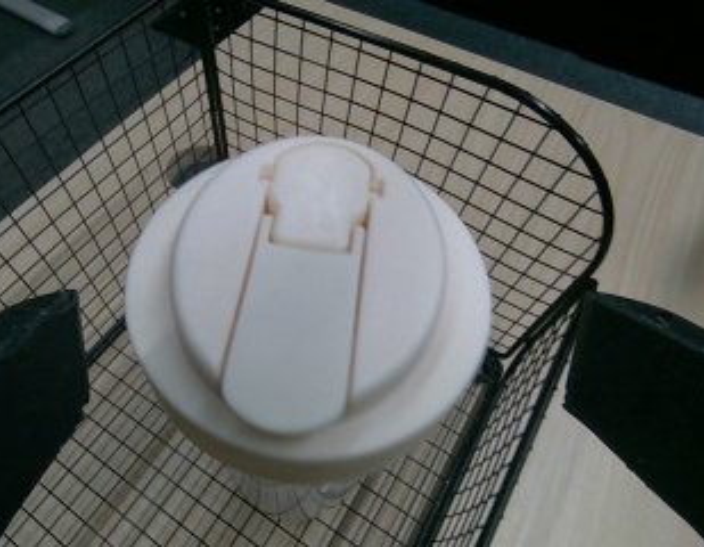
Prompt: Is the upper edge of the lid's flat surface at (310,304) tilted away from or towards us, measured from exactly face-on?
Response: away from us

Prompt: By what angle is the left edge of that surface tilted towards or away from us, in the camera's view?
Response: 2° towards us

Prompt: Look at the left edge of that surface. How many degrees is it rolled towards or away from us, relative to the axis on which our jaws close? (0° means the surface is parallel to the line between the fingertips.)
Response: 1° away from us

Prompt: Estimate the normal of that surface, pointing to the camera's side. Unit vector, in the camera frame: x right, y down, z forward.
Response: [0.10, -0.53, -0.84]

